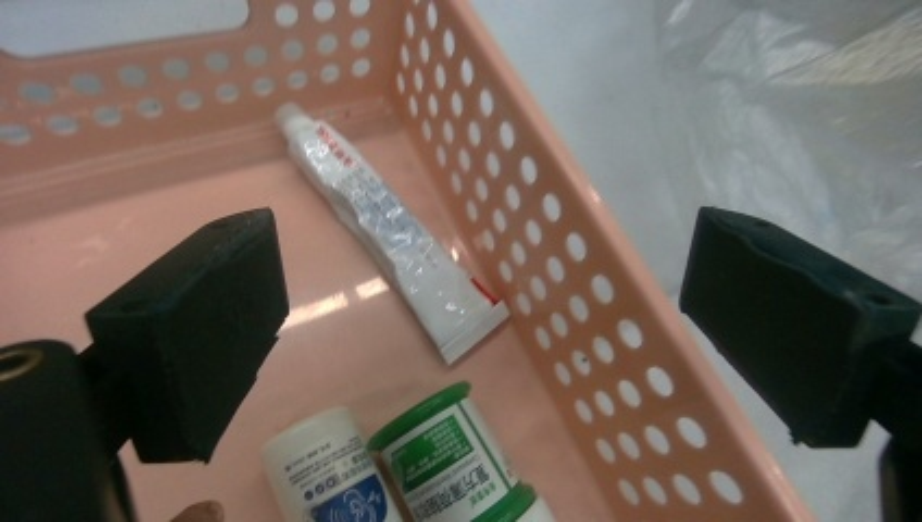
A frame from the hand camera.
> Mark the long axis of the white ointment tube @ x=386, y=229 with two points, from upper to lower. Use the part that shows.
x=285, y=106 and x=479, y=341
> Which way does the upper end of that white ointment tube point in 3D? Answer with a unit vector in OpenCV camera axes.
x=-0.64, y=-0.76, z=0.13
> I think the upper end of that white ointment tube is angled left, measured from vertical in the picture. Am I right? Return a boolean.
true
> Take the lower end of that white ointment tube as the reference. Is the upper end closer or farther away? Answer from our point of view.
farther away
